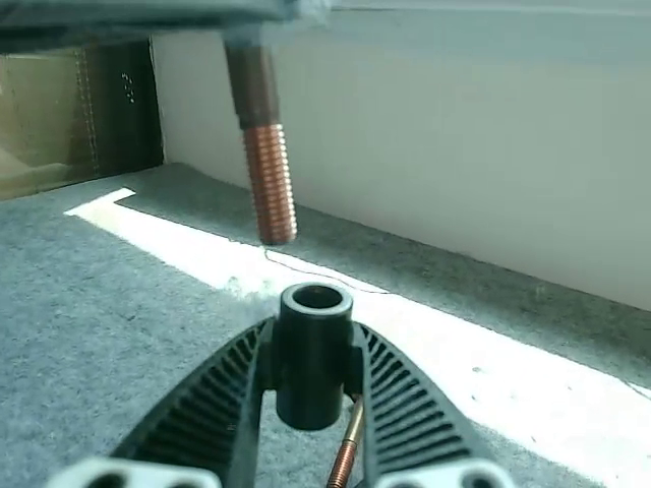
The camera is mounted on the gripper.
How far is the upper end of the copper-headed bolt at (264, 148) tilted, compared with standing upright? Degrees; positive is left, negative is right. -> 7
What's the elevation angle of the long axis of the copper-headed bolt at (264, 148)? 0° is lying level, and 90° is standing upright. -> 78°
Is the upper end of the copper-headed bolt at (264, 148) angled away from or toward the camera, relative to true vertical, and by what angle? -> 9° away from the camera
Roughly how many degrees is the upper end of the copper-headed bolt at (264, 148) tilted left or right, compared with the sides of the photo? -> 9° left
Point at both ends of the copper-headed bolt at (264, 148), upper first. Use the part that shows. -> (248, 42) and (279, 244)
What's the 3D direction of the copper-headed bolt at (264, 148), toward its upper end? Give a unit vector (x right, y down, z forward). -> (-0.11, -0.95, -0.30)
